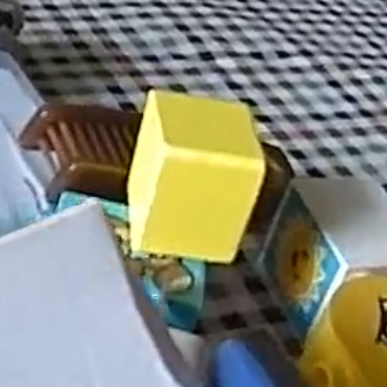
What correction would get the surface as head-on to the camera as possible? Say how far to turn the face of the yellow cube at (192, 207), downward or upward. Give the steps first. Normal (right, down, forward): (0.11, 0.56, -0.82)
Result: turn it up by 35 degrees
